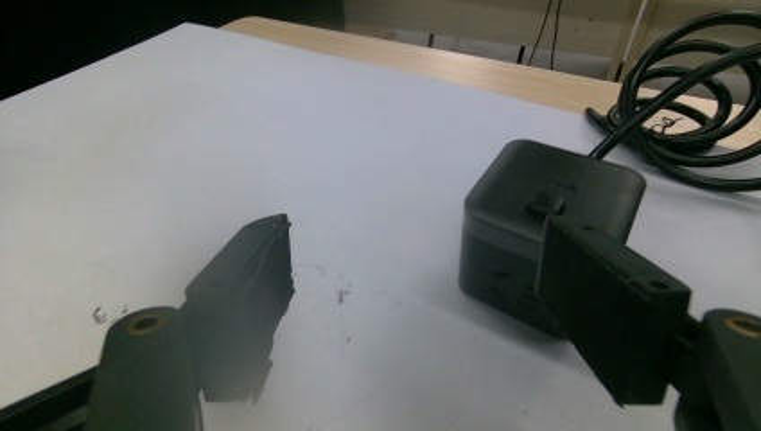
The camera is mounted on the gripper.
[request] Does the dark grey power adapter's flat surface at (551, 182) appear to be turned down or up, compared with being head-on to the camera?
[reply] Up
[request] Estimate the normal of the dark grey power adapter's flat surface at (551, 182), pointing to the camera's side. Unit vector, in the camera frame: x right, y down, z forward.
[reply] [-0.07, -0.69, -0.72]
